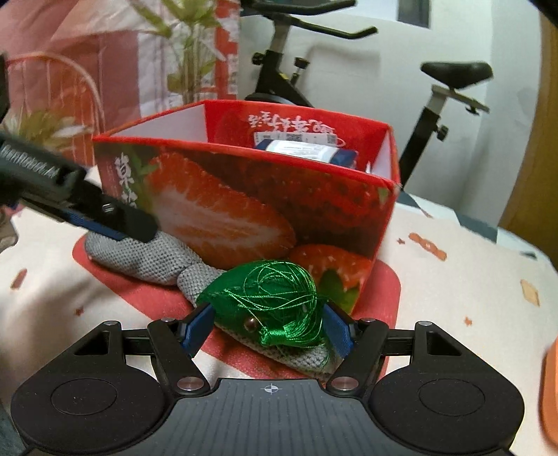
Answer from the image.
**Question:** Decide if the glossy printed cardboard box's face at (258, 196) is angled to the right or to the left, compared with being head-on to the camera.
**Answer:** To the left.

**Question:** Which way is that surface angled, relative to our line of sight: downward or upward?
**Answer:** Downward.

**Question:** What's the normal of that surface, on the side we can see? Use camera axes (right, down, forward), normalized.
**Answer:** (-0.37, 0.51, -0.78)

